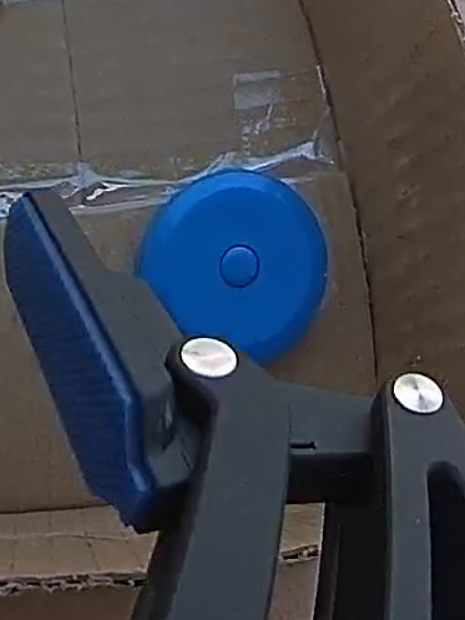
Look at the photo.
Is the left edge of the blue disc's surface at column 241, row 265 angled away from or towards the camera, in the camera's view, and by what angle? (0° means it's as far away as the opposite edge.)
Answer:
Towards the camera by 14 deg.
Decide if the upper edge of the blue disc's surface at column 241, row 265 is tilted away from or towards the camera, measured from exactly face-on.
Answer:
Away from the camera.
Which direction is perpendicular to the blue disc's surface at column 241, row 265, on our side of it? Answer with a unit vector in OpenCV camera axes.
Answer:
[0.23, -0.12, -0.96]
